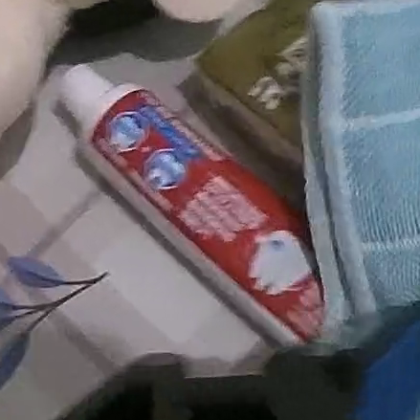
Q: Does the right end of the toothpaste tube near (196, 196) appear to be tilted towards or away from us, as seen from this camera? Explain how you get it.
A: Ends: right (331, 318); left (71, 66)
Axis, left to right (right, down, forward): [0.68, 0.61, -0.40]
Result: Towards.
